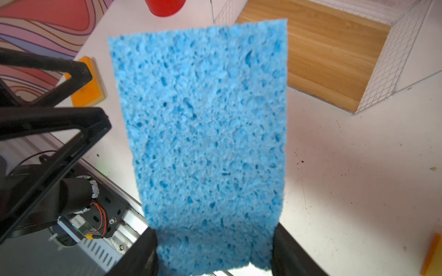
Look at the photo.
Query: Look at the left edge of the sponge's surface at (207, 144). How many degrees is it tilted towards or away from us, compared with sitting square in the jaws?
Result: towards by 1 deg
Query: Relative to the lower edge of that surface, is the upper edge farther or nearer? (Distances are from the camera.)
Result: nearer
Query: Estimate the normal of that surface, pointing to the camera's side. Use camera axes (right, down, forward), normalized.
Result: [0.09, 0.24, -0.97]
